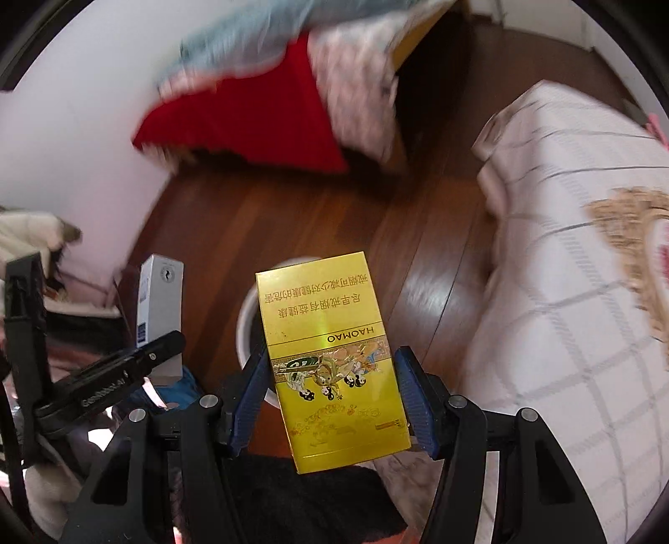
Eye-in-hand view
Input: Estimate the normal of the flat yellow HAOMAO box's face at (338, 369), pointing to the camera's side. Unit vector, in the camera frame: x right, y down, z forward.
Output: (0.01, -0.34, -0.94)
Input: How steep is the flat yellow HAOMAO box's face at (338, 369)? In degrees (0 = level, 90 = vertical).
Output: 23°
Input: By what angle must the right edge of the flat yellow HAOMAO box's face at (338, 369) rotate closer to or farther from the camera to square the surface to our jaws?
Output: 0°
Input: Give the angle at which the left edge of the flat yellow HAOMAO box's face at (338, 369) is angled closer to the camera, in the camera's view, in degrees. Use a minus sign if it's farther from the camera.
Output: 1
